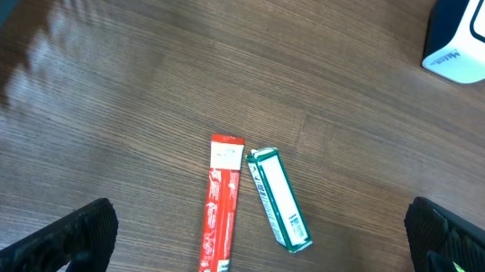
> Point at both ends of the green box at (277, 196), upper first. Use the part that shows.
(259, 147) and (297, 251)
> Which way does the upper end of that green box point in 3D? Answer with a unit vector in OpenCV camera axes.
[-0.34, -0.94, -0.02]
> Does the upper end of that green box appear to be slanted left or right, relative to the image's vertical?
left
